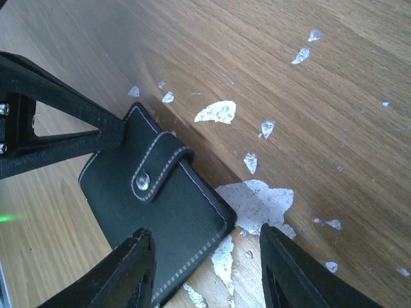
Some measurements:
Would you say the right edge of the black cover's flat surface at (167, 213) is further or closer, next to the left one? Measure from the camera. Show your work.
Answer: Normal (right, down, forward): [-0.52, -0.22, -0.83]
Result: Closer
